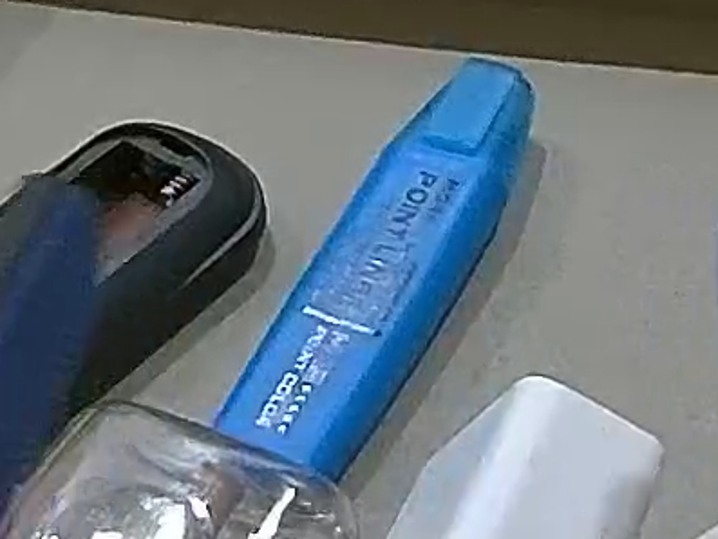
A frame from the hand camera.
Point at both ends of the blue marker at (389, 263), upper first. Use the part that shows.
(497, 60) and (278, 463)

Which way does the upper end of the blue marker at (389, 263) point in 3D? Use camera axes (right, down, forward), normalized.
x=0.41, y=-0.73, z=0.54

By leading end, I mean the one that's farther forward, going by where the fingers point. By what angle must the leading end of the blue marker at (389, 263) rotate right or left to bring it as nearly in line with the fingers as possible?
Turn it 24° left.

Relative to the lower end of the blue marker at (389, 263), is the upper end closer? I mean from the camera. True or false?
False.

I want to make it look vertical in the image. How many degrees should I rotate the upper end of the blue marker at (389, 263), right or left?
Turn it 29° left.

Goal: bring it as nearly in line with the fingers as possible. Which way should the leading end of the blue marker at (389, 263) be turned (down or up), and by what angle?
Turn it 20° down.

